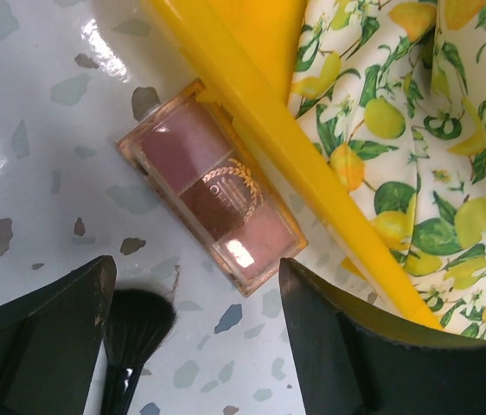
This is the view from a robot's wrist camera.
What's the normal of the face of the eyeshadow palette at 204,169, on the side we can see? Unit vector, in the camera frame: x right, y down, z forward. (0.39, 0.27, -0.88)
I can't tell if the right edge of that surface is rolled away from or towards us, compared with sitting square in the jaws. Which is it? away from us
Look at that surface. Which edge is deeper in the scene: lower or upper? the lower edge
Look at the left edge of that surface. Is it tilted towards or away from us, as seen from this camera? towards us
